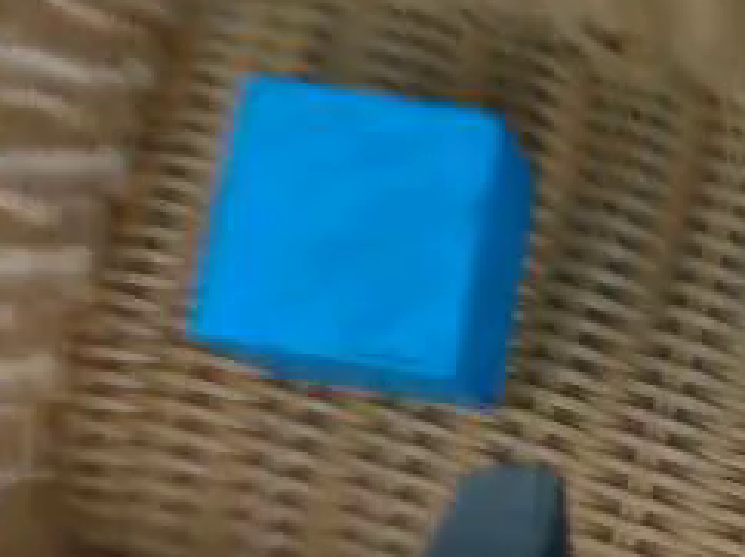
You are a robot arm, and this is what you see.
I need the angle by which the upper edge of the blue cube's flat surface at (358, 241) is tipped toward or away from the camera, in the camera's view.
8 degrees away from the camera

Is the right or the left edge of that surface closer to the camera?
The right edge

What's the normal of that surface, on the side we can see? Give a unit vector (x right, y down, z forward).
x=-0.22, y=-0.11, z=-0.97

